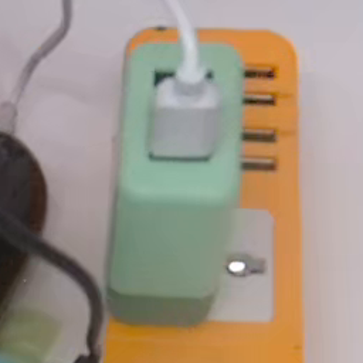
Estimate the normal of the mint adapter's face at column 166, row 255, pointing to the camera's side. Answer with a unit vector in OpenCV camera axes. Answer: [-0.04, 0.75, -0.66]
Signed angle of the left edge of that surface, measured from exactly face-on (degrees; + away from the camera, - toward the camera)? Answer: 4
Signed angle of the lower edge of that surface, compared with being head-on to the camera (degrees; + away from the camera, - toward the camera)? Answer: 52
